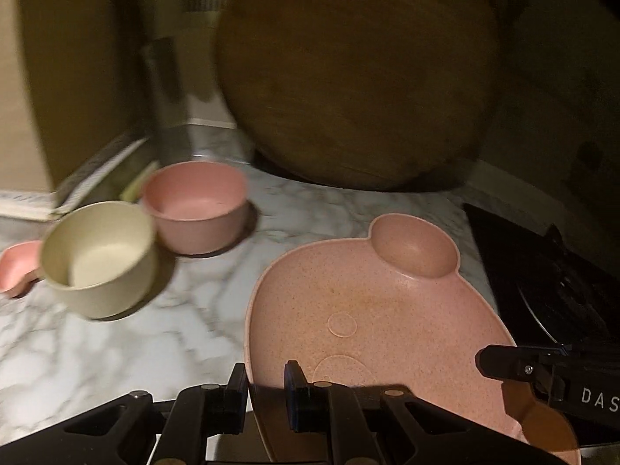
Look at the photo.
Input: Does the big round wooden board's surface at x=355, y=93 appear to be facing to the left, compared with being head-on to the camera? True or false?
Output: false
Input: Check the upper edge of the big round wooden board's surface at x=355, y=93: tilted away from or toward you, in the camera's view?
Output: toward
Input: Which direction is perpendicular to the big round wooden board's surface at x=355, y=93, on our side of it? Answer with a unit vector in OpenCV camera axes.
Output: (0.12, 0.69, -0.72)
